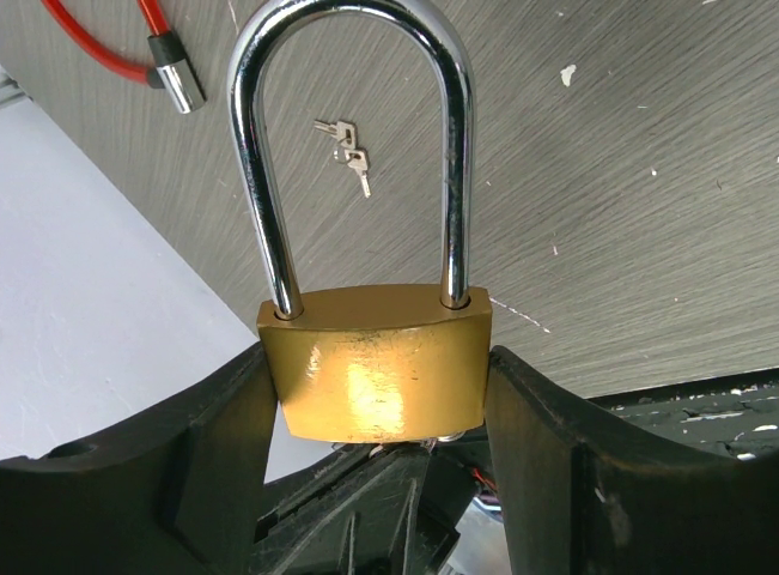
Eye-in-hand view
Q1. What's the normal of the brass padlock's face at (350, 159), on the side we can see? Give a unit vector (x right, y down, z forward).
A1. x=-0.59, y=0.60, z=-0.54

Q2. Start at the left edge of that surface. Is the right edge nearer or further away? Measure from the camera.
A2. nearer

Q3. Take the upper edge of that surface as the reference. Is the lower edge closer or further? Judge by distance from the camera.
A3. further

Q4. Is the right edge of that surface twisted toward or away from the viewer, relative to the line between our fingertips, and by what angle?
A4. 36° toward the viewer

